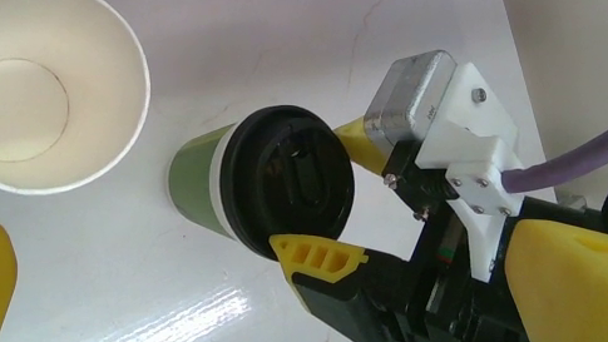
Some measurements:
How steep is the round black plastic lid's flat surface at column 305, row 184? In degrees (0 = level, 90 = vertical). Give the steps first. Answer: Normal (right, down, forward): x=0.62, y=-0.02, z=-0.79
Up: x=0.61, y=-0.02, z=-0.79
Result: 1 degree
